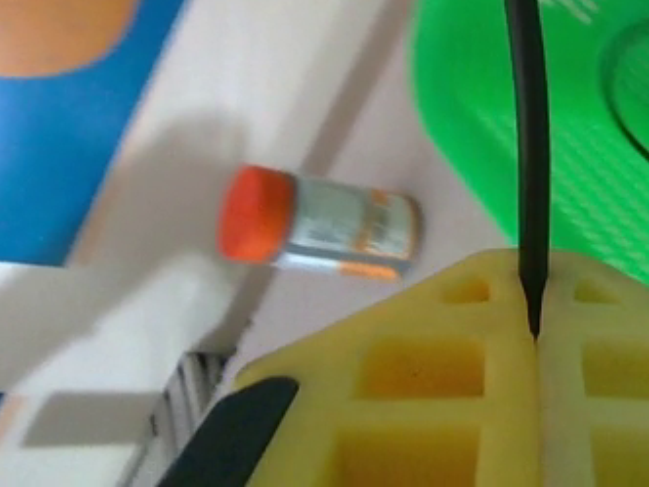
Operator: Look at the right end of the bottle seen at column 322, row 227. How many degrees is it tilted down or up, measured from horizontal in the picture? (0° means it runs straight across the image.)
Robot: down by 8°
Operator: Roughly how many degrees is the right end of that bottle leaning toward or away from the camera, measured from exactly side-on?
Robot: away from the camera by 27°
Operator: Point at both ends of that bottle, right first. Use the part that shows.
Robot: column 419, row 241 and column 222, row 213
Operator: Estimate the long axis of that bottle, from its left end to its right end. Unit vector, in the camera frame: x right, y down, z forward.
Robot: [0.88, 0.14, 0.45]
